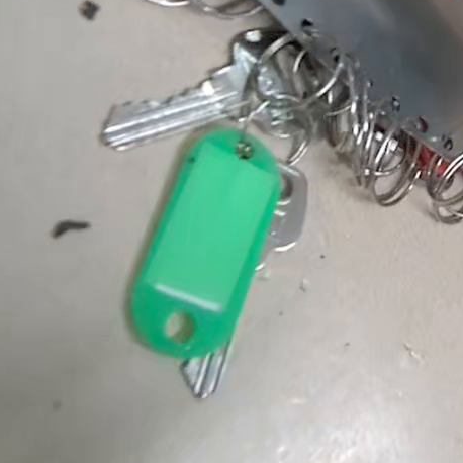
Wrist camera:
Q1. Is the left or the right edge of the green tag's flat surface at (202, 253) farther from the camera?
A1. The right edge.

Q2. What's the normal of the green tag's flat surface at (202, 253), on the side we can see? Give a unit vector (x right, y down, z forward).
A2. [0.32, -0.13, -0.94]

